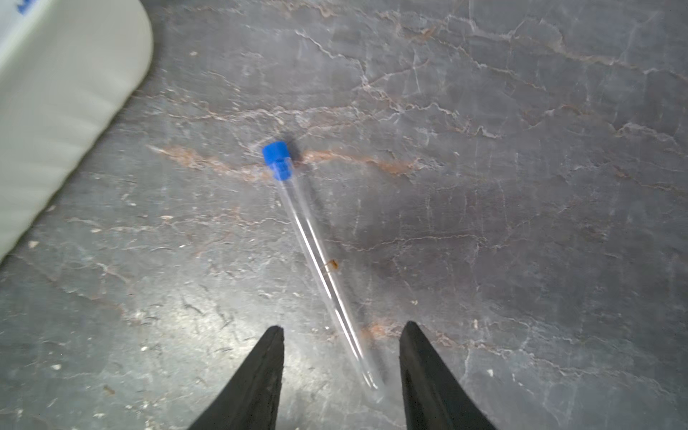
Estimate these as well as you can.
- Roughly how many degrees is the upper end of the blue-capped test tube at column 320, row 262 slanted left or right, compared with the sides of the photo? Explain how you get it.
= Ends: upper column 272, row 143; lower column 376, row 403
Result: 22 degrees left
